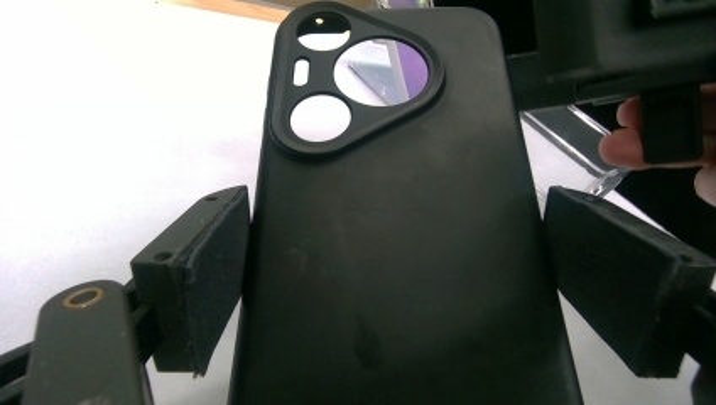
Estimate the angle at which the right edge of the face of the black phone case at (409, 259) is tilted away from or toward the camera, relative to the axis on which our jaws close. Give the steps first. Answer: Normal (right, down, forward): (-0.03, -0.33, -0.94)
Line between the fingertips: (1.00, 0.00, 0.00)
Result: 2 degrees toward the camera.
